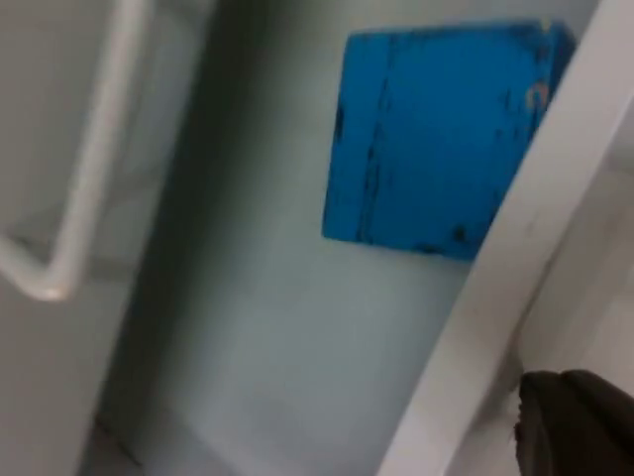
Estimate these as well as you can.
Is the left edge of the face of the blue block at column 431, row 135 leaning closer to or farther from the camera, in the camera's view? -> farther
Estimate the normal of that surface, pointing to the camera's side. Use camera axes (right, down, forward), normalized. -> x=-0.61, y=-0.01, z=-0.79
